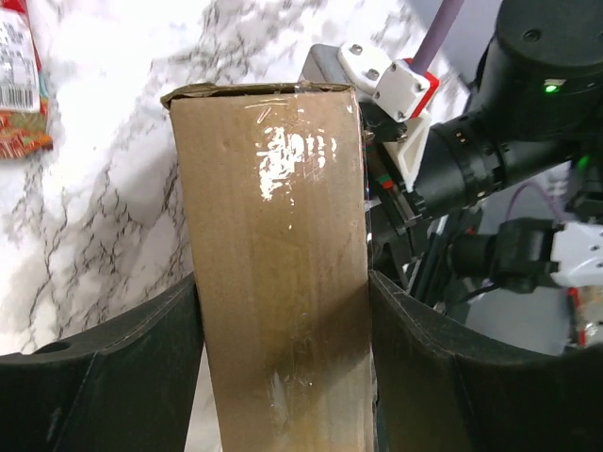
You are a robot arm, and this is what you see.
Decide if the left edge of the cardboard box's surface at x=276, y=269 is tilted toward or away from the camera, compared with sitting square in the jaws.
toward the camera
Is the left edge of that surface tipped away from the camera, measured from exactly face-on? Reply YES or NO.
NO
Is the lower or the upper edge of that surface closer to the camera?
the upper edge
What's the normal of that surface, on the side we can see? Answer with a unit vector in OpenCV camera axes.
x=0.20, y=0.21, z=-0.96
